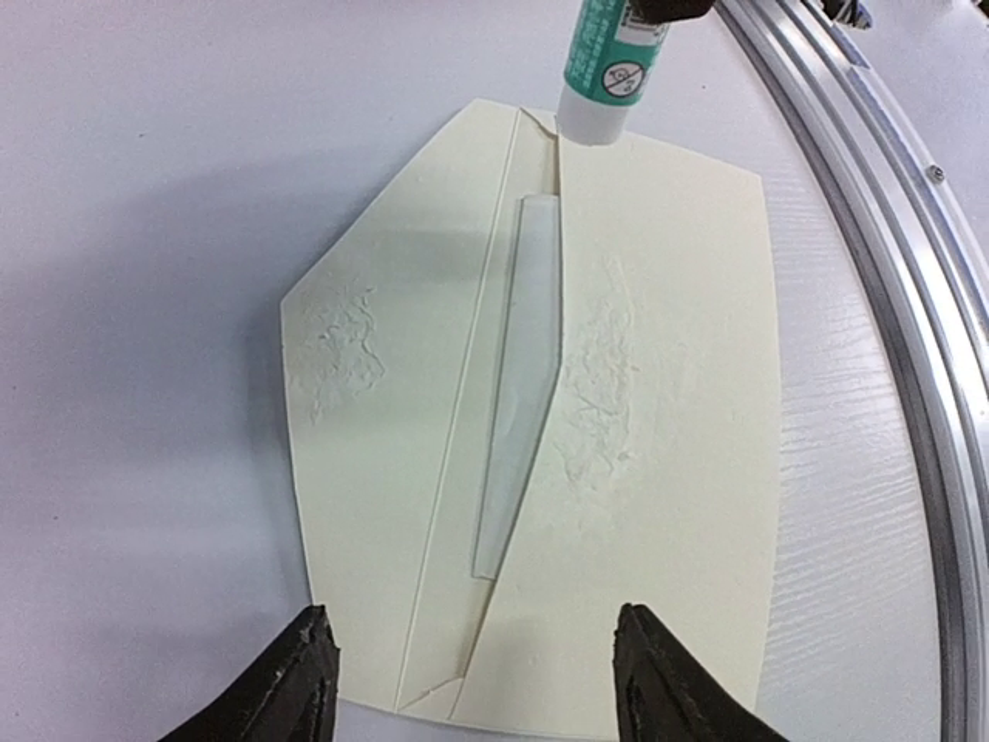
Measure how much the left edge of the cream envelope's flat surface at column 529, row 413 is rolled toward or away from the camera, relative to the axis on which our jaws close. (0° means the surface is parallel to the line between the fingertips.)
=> Toward by 4 degrees.
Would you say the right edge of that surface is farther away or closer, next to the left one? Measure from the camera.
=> Farther away.
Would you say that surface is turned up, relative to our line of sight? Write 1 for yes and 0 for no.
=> 1
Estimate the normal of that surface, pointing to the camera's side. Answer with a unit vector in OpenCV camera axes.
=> (0.10, -0.33, -0.94)
